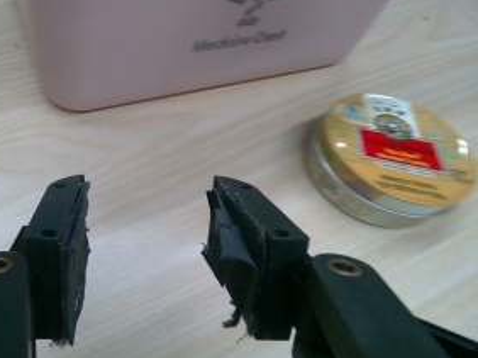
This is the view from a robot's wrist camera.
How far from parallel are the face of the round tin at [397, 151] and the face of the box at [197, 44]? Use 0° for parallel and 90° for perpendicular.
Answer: 90 degrees
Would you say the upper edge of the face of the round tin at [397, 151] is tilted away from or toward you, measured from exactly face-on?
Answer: Away
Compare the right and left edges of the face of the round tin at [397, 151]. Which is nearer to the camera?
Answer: Left
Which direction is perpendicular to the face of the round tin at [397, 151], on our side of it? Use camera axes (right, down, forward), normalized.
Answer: (0.31, -0.56, -0.77)
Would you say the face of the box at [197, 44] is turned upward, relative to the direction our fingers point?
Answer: No
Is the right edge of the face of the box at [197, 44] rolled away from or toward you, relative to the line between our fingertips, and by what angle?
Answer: 18 degrees away
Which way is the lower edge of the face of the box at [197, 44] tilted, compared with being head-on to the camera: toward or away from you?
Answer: Away
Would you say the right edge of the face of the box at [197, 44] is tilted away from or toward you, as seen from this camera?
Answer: Away
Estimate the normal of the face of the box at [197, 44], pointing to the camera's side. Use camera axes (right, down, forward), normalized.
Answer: (0.46, 0.80, -0.39)
